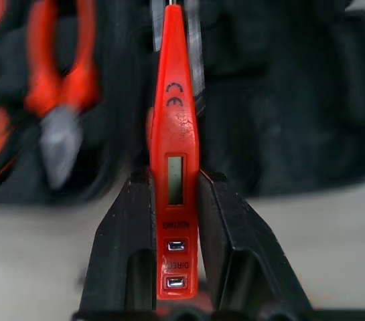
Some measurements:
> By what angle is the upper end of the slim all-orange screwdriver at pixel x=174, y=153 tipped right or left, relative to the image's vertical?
1 degree left.
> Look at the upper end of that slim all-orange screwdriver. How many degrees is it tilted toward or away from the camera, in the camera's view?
2 degrees toward the camera.
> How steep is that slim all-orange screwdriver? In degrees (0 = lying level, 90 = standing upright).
16 degrees.
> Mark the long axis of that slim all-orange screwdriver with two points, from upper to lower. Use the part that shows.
x=170, y=2 and x=176, y=299
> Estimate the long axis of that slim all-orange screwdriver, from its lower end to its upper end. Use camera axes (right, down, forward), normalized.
(-0.02, -1.00, -0.05)
